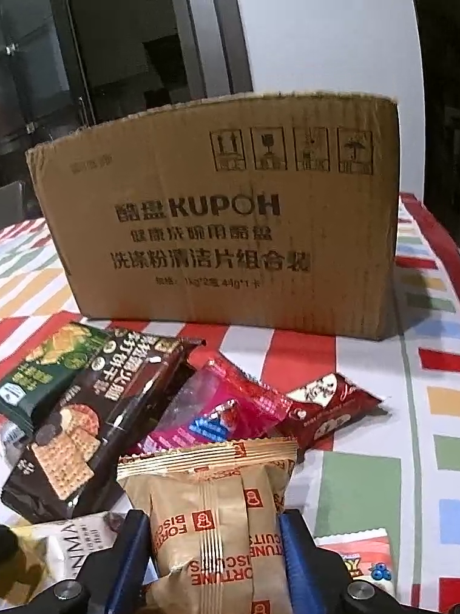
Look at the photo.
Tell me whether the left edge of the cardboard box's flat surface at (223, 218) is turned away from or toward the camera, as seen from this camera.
Away
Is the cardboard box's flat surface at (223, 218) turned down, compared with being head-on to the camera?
Yes
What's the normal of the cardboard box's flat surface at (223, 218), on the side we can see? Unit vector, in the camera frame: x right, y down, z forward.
x=-0.30, y=0.55, z=-0.78
